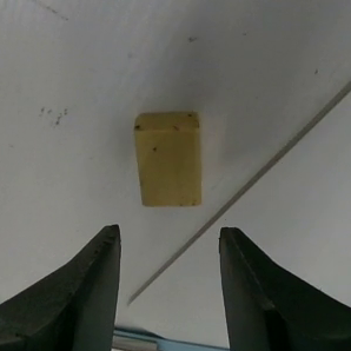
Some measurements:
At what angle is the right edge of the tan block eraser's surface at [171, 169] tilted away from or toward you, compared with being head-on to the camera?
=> 1 degree toward me
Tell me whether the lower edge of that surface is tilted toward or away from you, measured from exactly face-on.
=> Away from me
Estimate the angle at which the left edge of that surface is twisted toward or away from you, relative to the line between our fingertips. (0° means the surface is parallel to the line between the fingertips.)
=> 1 degree away from me
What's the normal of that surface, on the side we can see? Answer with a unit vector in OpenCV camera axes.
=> x=-0.01, y=0.60, z=-0.80
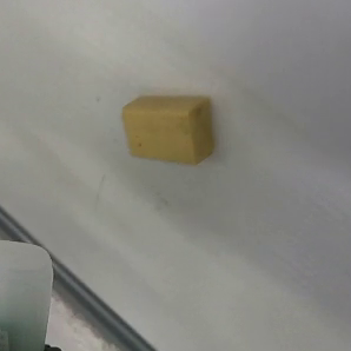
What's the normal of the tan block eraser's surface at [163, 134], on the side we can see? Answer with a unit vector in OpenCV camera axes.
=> x=-0.56, y=0.43, z=-0.71
